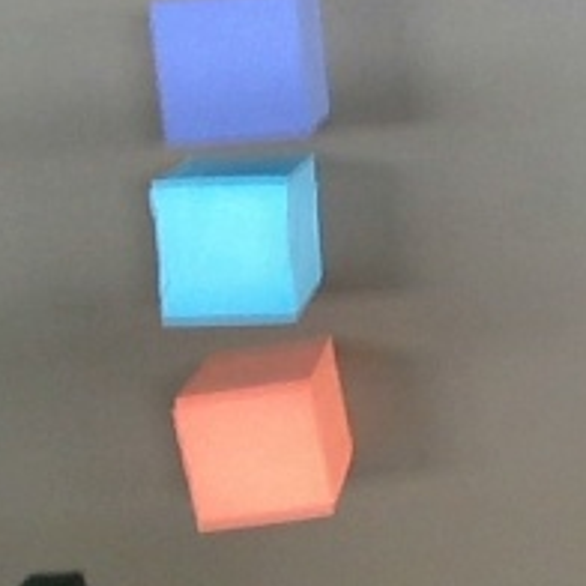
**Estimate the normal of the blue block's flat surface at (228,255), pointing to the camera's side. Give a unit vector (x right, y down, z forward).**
x=-0.16, y=0.29, z=-0.94

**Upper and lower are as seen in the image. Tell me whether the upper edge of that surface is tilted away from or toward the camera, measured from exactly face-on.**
toward

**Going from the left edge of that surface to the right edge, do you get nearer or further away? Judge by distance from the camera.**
nearer

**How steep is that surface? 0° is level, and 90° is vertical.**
3°

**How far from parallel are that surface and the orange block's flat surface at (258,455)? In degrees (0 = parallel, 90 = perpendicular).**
3°

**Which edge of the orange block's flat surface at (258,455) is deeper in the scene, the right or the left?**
left

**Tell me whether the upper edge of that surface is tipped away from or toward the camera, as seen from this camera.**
toward

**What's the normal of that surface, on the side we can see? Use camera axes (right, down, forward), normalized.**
x=-0.20, y=0.28, z=-0.94

